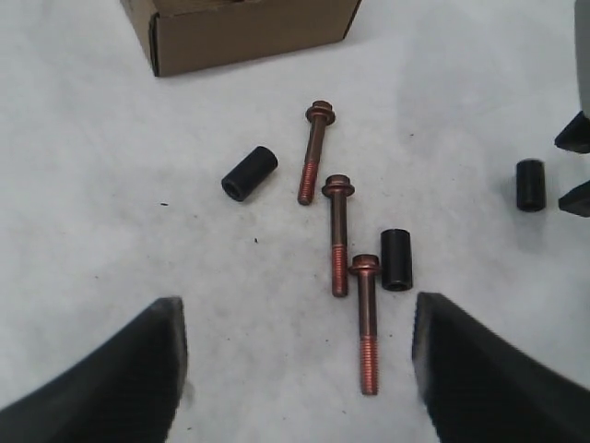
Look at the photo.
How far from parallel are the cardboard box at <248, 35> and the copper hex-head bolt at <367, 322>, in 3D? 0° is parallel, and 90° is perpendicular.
63 deg
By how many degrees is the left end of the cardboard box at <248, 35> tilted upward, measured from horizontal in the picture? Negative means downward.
-7
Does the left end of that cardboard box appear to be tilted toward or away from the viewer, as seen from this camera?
toward the viewer
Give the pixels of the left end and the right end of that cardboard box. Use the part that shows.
<131, 49> and <361, 20>
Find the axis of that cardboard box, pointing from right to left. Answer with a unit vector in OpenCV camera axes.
x=-0.86, y=0.29, z=-0.42
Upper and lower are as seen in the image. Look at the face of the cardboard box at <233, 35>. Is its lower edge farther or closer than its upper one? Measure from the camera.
farther
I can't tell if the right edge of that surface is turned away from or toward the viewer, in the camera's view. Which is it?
away from the viewer
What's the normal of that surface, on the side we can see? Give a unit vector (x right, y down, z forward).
x=0.42, y=0.87, z=-0.26
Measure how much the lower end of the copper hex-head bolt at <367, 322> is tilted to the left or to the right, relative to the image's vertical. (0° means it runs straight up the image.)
to the right by 2 deg
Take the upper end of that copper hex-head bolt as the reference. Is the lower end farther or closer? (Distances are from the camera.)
closer
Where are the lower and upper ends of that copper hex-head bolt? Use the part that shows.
<370, 395> and <365, 255>
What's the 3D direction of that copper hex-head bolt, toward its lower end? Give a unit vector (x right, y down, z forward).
x=-0.03, y=0.93, z=-0.36
